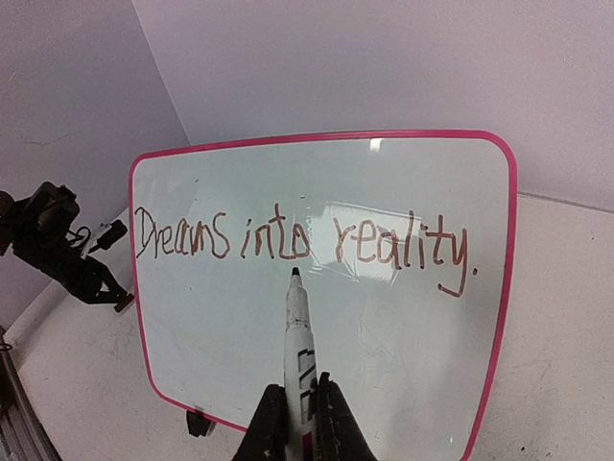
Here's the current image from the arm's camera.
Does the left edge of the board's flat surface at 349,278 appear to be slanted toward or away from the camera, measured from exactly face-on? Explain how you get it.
Normal (right, down, forward): x=-0.36, y=0.11, z=-0.93
Result: Away
